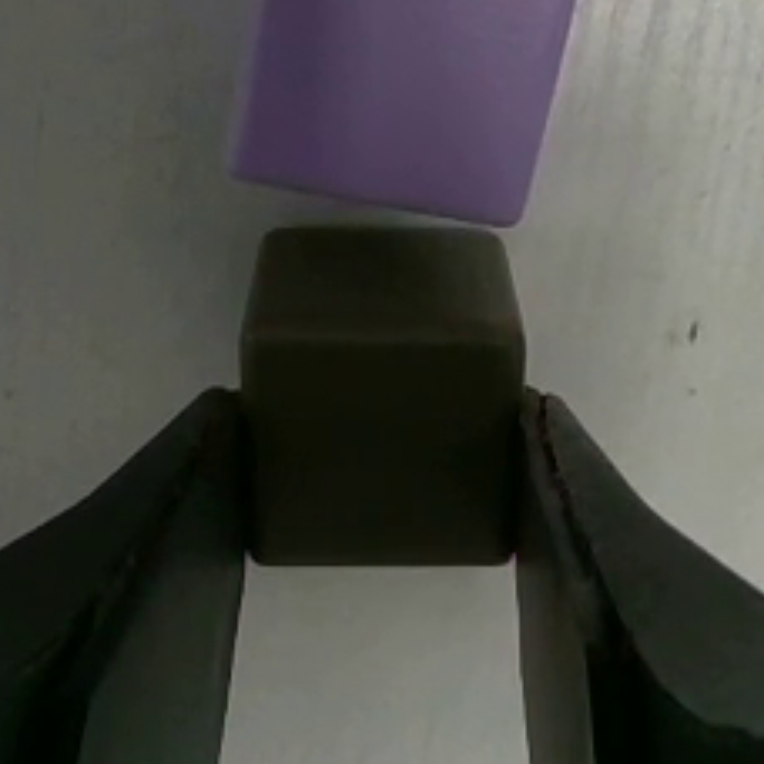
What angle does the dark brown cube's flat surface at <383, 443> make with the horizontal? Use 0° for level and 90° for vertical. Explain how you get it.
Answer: Normal (right, down, forward): [0.03, 0.45, -0.89]
Up: [0.05, 0.44, -0.89]
Result: 1°
